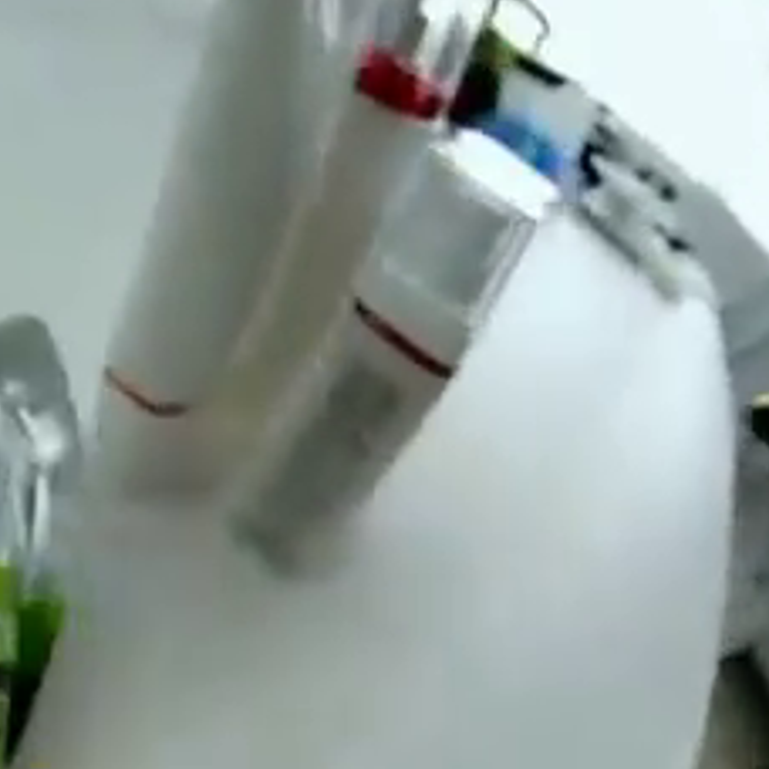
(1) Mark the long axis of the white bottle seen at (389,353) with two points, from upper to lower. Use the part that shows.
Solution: (493,143) and (260,552)
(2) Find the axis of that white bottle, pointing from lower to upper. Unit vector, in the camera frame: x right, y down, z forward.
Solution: (0.50, -0.74, -0.44)
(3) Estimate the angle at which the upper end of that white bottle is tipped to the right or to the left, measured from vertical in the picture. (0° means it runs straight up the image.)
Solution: 30 degrees right.
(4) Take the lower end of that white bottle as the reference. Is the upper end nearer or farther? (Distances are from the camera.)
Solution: Nearer.
